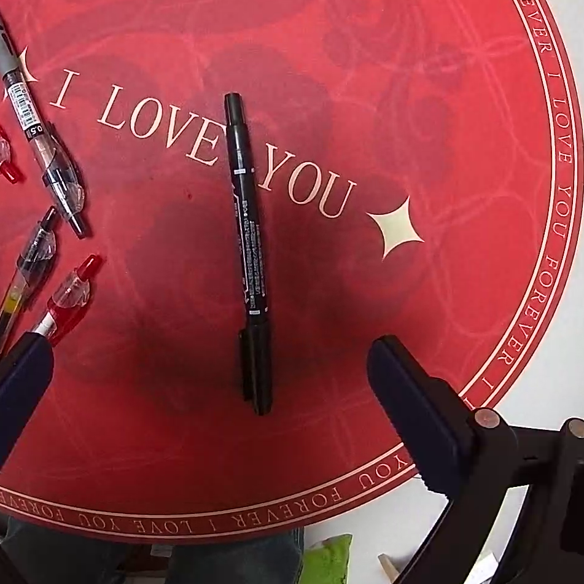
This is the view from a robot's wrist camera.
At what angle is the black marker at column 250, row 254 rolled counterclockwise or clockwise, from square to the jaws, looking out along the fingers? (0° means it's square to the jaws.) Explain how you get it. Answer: Ends: upper column 233, row 92; lower column 262, row 415
Axis, lower to upper (right, down, forward): x=-0.06, y=-0.96, z=-0.29
Fingers: x=-0.21, y=-0.42, z=0.88
Result: 6° counterclockwise
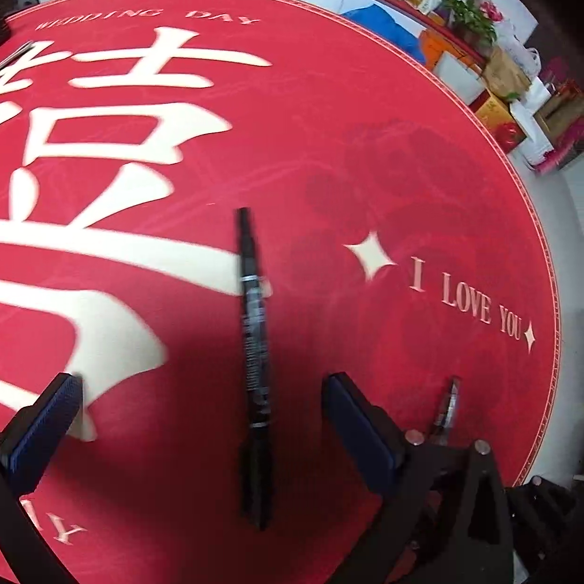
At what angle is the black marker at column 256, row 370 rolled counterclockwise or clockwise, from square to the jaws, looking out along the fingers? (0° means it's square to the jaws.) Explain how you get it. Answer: Ends: upper column 244, row 207; lower column 256, row 530
Axis, lower to upper (right, down, forward): x=-0.09, y=-0.98, z=0.17
Fingers: x=-0.31, y=-0.26, z=0.92
Result: 3° counterclockwise
